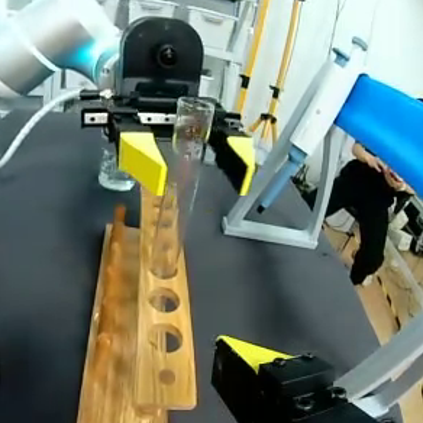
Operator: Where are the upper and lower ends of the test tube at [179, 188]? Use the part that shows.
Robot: [198, 98] and [158, 277]
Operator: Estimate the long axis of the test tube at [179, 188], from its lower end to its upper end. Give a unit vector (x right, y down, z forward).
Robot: x=0.26, y=-0.86, z=-0.45
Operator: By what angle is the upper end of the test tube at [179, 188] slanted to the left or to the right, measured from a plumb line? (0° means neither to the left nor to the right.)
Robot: left by 1 deg
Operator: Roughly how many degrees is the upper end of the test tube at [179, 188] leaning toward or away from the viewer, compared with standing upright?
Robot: away by 4 deg
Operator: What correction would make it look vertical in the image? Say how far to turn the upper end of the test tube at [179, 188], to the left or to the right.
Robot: turn it left by 13 deg
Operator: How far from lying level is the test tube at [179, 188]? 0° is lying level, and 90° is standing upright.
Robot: 86 deg
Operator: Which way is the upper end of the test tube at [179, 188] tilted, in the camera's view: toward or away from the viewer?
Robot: toward
